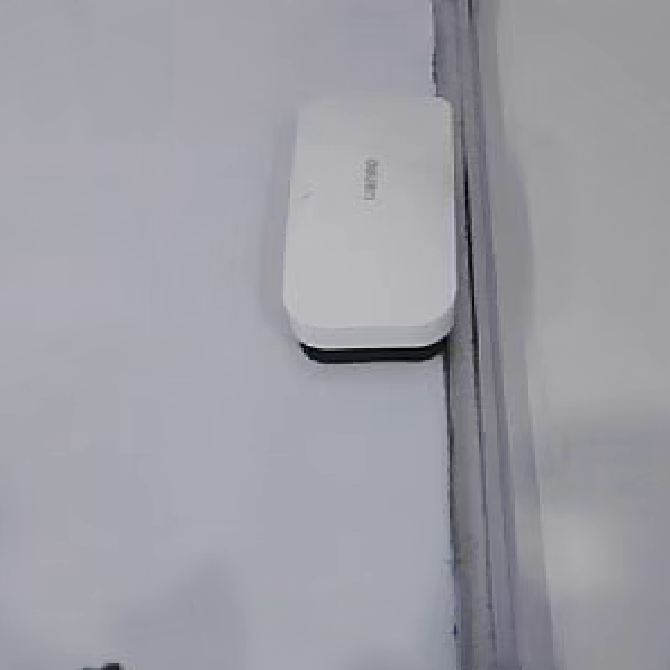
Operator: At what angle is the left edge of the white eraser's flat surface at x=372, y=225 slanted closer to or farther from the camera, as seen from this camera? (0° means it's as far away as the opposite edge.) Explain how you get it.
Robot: Normal (right, down, forward): (-0.10, -0.65, -0.75)
Result: Farther by 6 deg.
